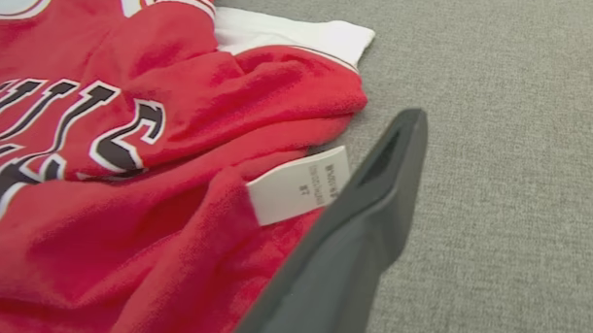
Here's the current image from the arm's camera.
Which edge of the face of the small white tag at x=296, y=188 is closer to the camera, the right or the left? the left edge
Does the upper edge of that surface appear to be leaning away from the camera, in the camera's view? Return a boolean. false
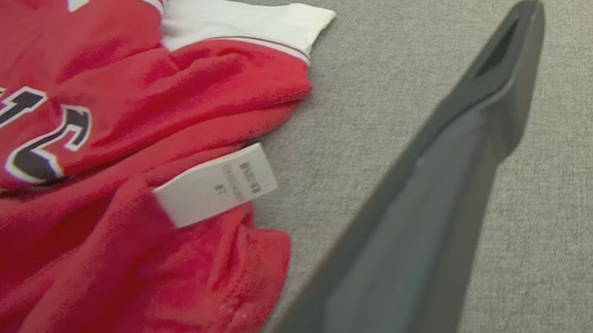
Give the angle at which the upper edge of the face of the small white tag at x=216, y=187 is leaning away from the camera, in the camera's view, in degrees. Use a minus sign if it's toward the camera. -48
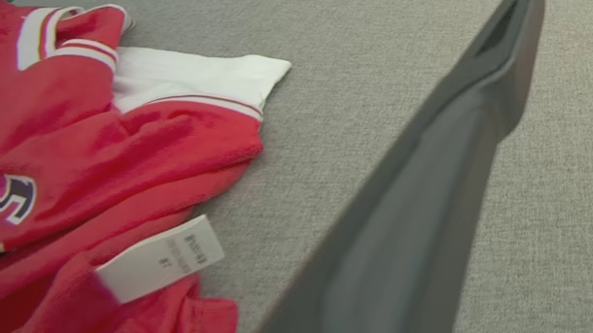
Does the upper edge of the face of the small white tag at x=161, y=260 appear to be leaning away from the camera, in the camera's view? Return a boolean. false
